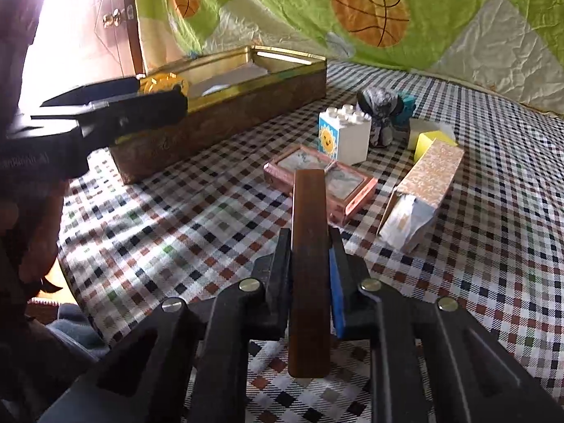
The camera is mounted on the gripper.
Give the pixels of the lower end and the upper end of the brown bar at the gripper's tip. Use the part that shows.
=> (310, 378) and (308, 169)
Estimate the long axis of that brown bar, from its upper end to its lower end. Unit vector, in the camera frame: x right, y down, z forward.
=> (-0.05, 0.86, -0.50)
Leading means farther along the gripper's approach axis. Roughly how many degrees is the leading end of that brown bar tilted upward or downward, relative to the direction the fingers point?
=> 36 degrees up.
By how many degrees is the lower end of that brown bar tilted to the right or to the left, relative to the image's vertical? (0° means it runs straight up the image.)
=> 0 degrees.
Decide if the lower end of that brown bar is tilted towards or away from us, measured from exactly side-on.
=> Towards.
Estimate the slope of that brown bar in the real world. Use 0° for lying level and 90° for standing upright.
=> 13 degrees.
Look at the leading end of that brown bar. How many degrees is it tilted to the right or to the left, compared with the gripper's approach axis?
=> 0 degrees.
